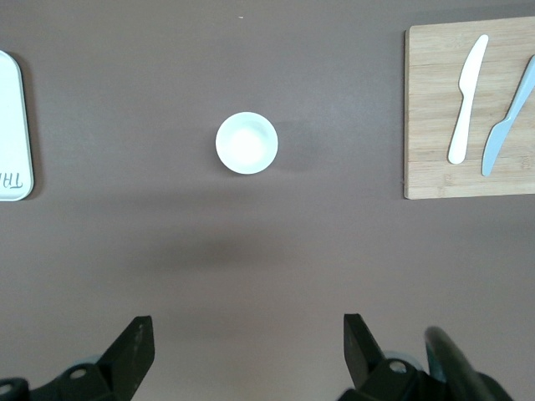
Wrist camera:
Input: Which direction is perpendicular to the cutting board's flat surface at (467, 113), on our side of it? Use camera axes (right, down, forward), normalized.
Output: (-0.03, 0.16, -0.99)
